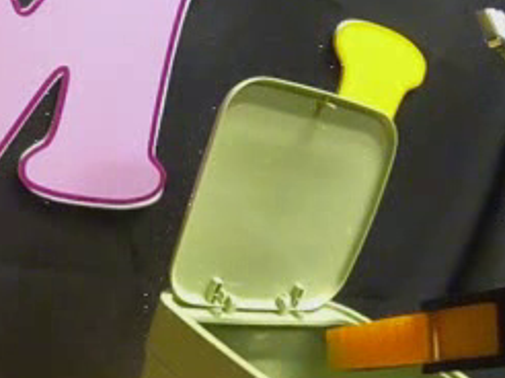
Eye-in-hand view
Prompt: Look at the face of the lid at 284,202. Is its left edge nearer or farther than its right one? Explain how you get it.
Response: Normal (right, down, forward): (0.58, 0.28, -0.77)
Result: Nearer

